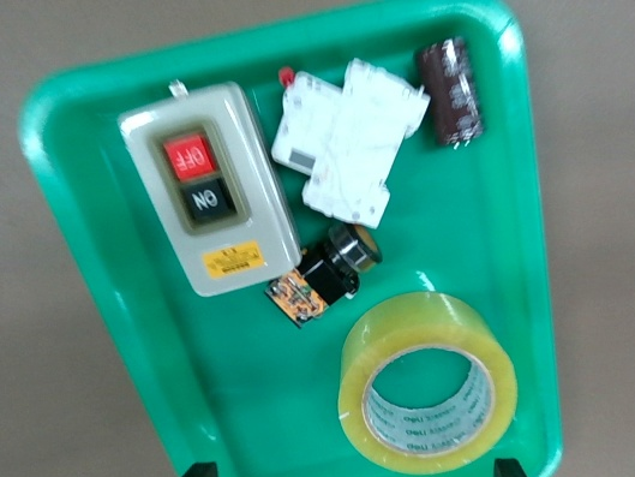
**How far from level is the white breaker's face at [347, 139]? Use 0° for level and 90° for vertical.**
1°

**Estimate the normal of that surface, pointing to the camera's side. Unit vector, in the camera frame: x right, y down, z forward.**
[-0.04, 0.23, -0.97]

